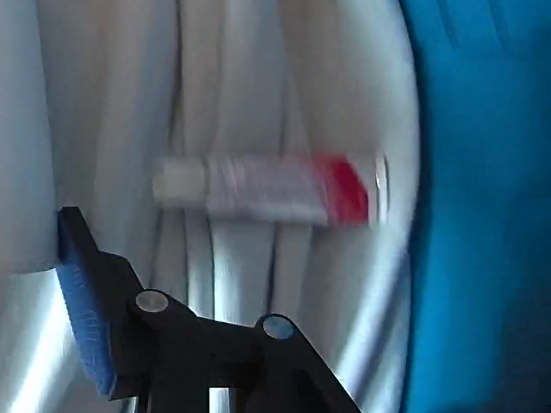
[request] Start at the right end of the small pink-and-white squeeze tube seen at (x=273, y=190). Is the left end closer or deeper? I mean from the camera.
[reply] Closer
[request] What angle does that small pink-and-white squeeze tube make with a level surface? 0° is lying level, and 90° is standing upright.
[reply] 0 deg
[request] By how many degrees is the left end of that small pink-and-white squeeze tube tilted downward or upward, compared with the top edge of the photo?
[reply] 2 deg upward
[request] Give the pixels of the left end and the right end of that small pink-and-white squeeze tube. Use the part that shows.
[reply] (x=153, y=183) and (x=390, y=193)
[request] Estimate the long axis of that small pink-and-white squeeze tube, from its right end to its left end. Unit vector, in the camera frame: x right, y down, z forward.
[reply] (-0.88, -0.05, -0.47)
